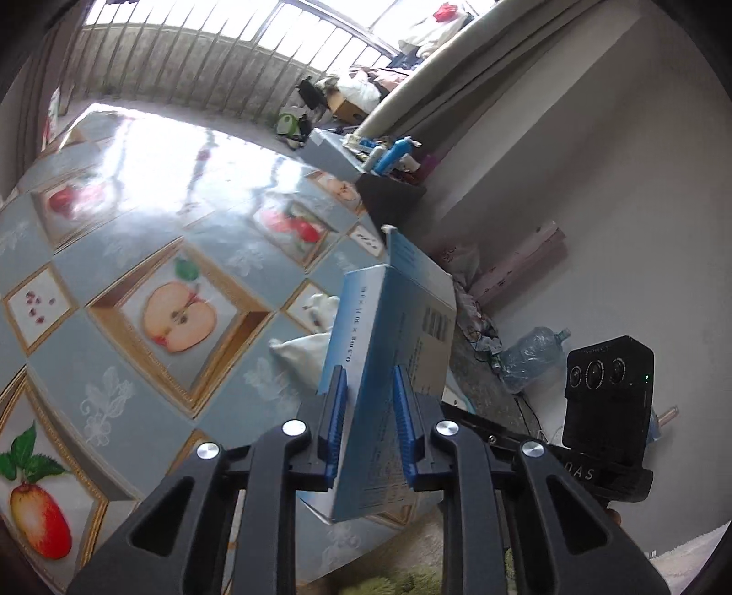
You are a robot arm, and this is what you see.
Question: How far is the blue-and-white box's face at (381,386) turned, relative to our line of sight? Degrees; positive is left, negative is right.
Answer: -46

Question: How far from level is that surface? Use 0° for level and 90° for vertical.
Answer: 26°

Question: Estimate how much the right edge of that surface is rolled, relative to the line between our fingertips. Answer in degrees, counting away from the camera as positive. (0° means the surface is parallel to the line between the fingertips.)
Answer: 42

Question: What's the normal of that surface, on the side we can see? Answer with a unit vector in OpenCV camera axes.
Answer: (0.68, -0.17, -0.71)

